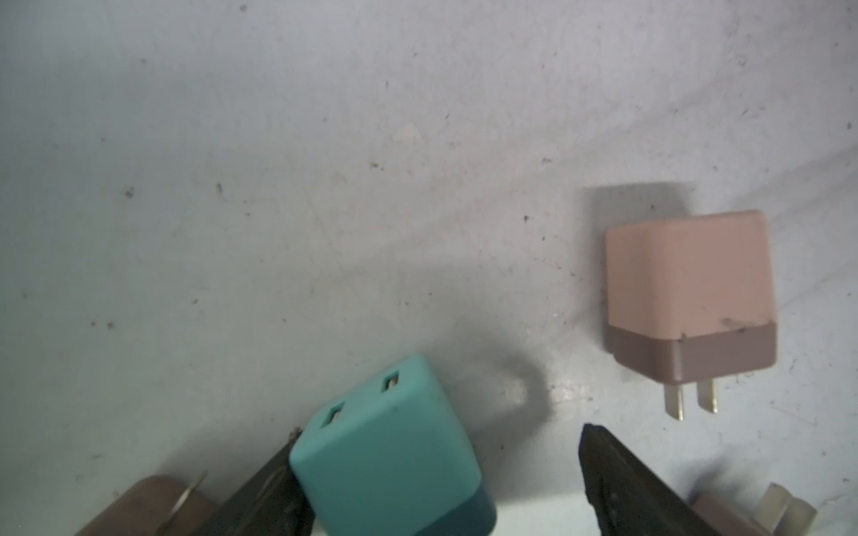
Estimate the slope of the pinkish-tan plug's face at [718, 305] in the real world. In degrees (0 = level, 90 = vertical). 5°
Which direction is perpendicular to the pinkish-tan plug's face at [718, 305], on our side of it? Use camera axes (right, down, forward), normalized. [0.04, 0.02, -1.00]
